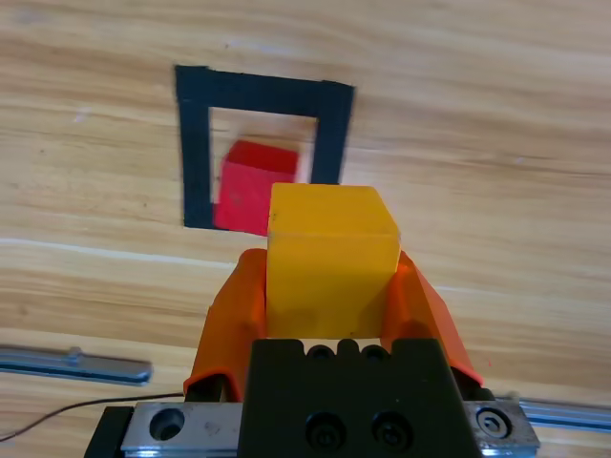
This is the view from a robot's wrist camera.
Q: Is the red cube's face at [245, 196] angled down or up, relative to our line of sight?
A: down
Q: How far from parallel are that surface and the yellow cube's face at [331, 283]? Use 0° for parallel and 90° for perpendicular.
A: 7°
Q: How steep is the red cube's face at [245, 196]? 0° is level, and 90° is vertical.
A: 3°
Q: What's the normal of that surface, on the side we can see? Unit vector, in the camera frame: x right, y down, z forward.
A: [-0.07, 0.44, -0.90]
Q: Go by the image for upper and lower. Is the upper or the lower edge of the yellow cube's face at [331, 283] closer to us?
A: upper
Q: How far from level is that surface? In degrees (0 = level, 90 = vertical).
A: 7°
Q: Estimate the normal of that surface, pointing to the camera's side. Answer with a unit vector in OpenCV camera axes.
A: [0.05, 0.40, -0.91]
